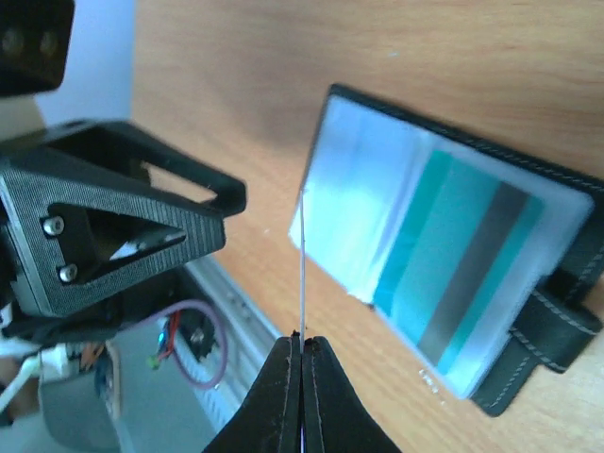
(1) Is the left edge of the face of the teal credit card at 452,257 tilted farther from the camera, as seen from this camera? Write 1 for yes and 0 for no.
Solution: 1
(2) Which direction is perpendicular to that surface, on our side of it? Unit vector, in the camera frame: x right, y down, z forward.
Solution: (-0.83, 0.03, -0.55)
